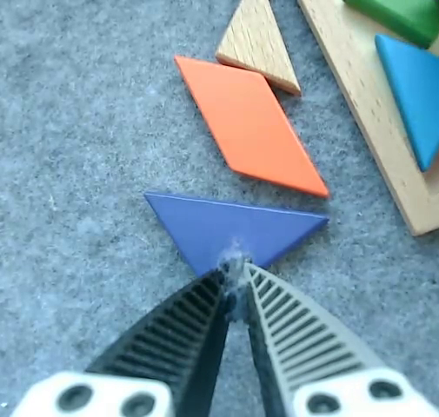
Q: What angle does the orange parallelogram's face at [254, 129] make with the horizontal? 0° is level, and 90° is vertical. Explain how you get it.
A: Normal (right, down, forward): [-0.28, -0.09, -0.96]
Up: [-0.28, -0.10, -0.95]
Result: 1°
